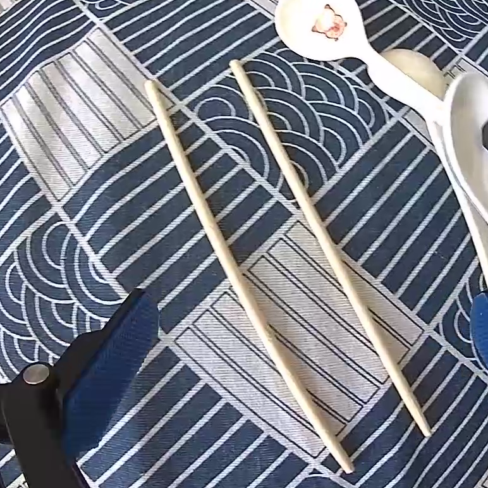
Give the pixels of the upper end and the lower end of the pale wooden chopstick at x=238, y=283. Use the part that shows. x=148, y=80 and x=350, y=472
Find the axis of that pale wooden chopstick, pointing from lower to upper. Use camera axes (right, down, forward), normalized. (-0.44, -0.88, 0.20)
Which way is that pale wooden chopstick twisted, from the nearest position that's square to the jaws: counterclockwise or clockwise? Counterclockwise.
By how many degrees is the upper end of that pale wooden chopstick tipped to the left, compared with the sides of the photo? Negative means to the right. 27
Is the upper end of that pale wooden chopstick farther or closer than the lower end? Farther.
